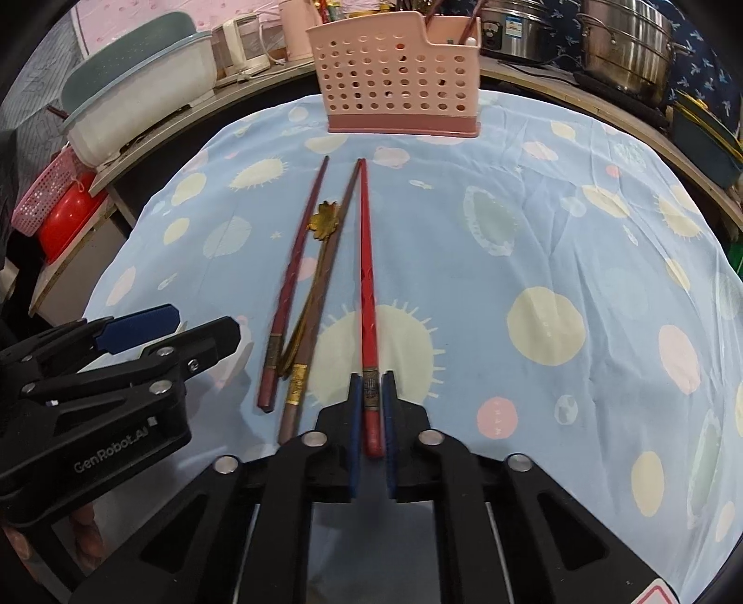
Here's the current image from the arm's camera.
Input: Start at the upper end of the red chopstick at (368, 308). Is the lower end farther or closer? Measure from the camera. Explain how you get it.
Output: Ends: lower (373, 458); upper (364, 159)
Axis, upper to lower (right, down, forward): (0.03, 0.80, -0.60)
Result: Closer
